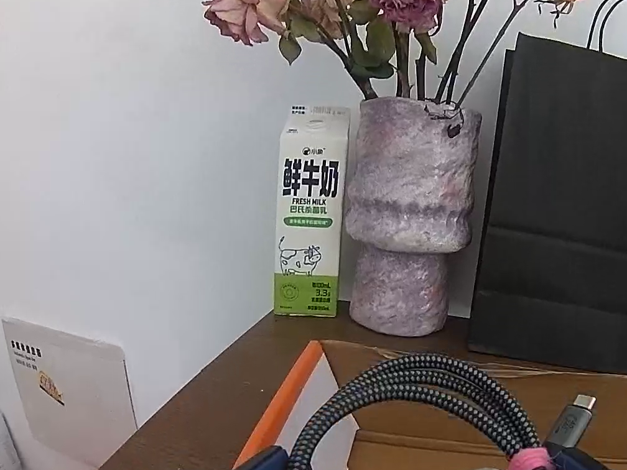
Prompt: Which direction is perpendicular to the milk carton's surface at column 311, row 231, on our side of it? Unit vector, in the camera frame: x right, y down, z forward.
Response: x=-0.09, y=0.17, z=-0.98

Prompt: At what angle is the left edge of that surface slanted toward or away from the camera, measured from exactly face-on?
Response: 5 deg away

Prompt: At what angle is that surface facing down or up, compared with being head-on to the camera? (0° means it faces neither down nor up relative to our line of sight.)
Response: 9 deg down

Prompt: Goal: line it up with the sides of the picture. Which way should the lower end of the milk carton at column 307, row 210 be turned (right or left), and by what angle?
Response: Turn it 2 deg right

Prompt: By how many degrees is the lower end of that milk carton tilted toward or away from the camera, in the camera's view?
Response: 7 deg away

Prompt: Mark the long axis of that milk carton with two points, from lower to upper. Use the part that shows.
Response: column 306, row 316 and column 313, row 106

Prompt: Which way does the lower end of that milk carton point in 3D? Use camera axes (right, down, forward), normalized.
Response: x=-0.02, y=0.99, z=0.16

